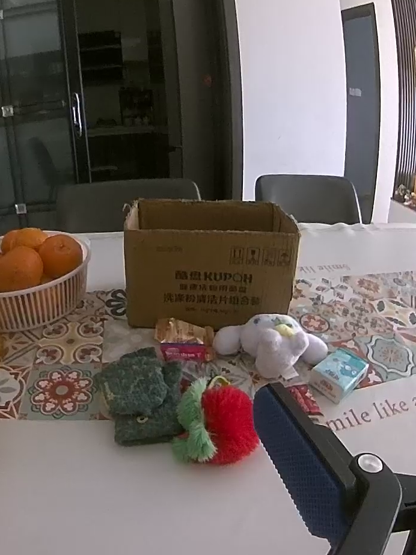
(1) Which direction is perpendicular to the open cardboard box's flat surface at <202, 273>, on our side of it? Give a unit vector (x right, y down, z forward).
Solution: (0.03, 0.46, -0.88)
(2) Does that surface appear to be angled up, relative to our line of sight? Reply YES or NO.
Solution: NO
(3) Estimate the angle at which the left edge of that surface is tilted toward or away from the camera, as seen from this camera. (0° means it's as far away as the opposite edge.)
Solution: 1° toward
